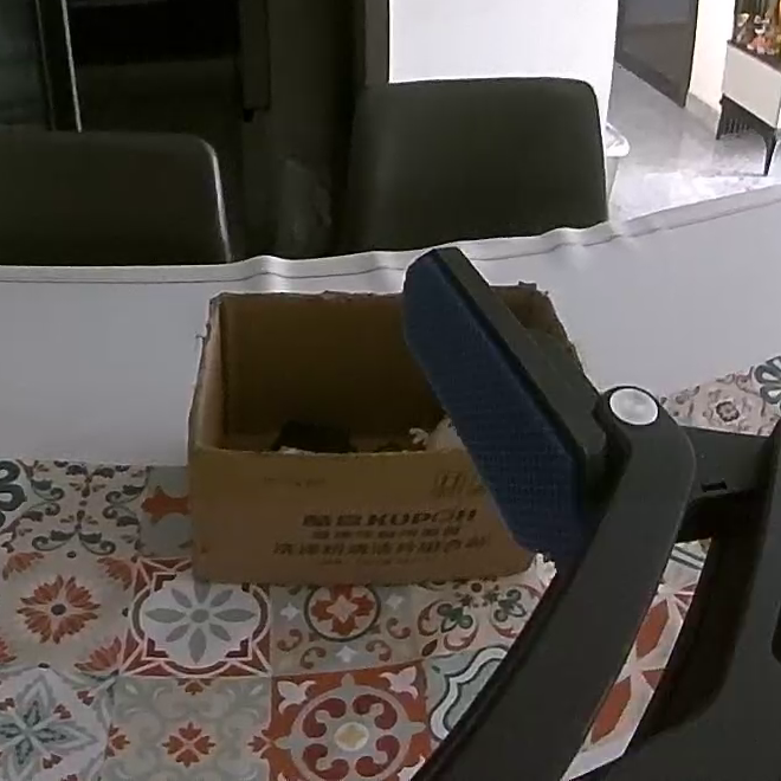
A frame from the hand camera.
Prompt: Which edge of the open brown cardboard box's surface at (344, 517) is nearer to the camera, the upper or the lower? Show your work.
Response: Normal (right, down, forward): [0.08, 0.71, -0.70]
Result: The upper edge

